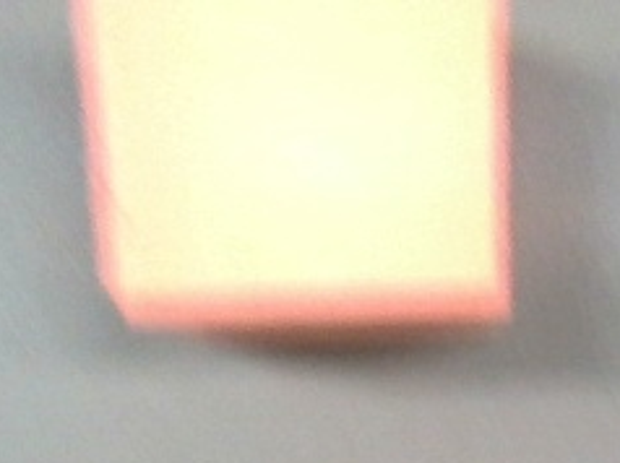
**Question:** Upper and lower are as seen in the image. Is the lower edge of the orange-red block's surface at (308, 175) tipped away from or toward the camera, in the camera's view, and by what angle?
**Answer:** toward by 9 degrees

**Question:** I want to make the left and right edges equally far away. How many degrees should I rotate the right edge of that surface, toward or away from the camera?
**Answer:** turn it away from the camera by 6 degrees

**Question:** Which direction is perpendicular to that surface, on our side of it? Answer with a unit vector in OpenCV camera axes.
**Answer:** x=-0.11, y=-0.12, z=-0.99

